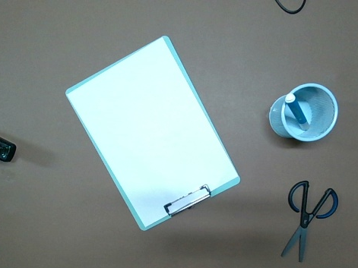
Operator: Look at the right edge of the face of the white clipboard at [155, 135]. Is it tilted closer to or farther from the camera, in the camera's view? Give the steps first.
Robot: Normal (right, down, forward): (-0.09, -0.04, -0.99)
Result: Closer to the camera.
